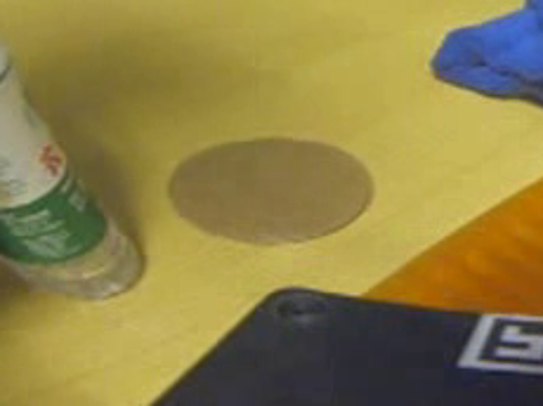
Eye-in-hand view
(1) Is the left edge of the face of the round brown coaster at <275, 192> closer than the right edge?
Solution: No.
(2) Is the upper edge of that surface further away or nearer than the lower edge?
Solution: Further away.
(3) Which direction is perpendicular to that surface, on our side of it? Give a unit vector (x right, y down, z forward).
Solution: (-0.22, -0.74, -0.63)
